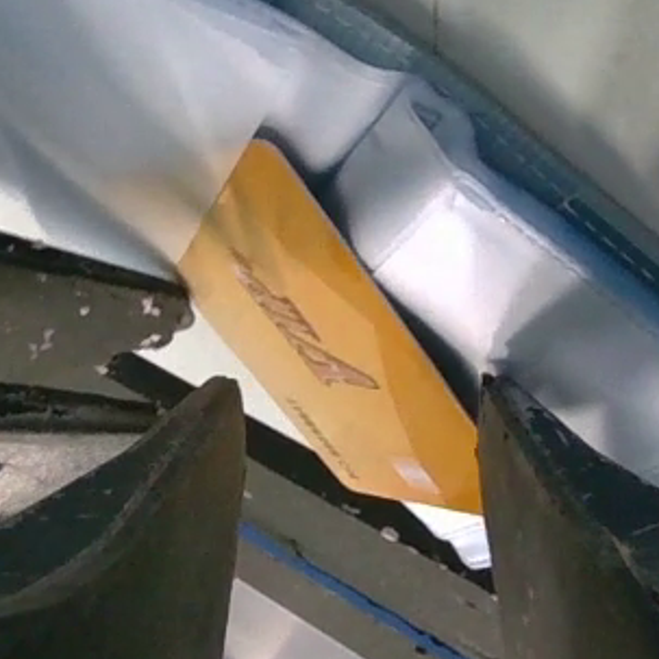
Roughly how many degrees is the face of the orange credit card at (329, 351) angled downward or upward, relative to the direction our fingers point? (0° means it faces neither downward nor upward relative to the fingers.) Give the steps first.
Normal (right, down, forward): [-0.57, 0.69, -0.45]
Fingers: [0.02, -0.80, 0.59]
Result: down by 2 degrees
